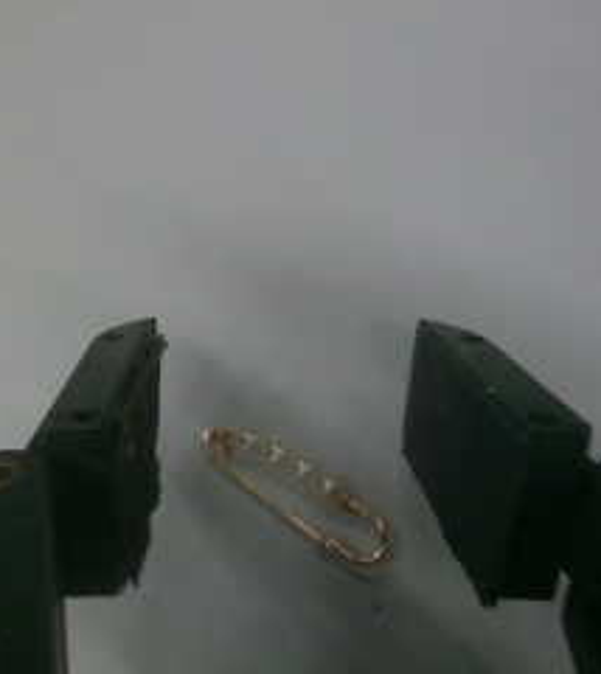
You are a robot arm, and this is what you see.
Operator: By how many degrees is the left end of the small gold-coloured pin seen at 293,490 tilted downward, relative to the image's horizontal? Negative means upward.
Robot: -36
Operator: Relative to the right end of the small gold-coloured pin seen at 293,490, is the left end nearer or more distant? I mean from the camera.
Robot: More distant.
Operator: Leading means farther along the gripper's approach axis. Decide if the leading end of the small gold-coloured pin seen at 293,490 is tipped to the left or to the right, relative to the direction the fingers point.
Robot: Left.
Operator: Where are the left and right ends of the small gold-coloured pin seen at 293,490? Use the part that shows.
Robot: 208,427 and 385,557
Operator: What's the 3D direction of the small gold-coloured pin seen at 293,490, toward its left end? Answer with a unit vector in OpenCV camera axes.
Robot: (-0.81, -0.51, 0.28)
